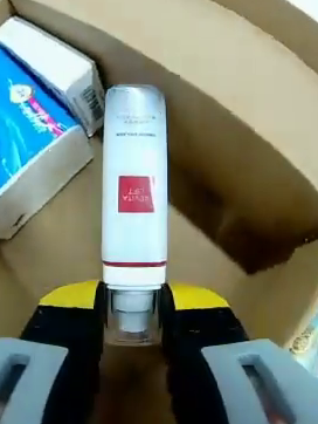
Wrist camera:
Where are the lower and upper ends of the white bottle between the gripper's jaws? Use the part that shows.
130,343 and 138,85
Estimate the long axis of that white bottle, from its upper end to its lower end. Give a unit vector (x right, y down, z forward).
(-0.03, 1.00, 0.04)
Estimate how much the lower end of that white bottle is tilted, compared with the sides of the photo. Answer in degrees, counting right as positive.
-2
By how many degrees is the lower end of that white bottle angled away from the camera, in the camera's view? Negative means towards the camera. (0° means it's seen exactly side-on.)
4
